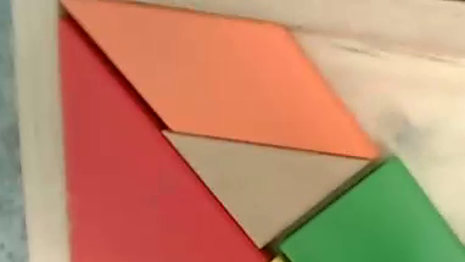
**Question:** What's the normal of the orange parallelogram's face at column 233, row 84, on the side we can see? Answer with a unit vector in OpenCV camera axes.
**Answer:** x=-0.22, y=0.25, z=-0.94

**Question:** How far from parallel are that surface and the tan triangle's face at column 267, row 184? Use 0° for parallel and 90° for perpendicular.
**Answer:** 3°

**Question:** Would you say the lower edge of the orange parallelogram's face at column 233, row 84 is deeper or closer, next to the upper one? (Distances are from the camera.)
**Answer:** deeper

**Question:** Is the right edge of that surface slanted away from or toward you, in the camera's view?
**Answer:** toward me

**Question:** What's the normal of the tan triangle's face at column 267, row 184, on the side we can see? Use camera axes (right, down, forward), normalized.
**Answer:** x=-0.20, y=0.20, z=-0.96

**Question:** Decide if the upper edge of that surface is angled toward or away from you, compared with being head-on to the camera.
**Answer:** toward me

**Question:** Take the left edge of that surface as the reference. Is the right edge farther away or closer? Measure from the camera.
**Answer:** closer

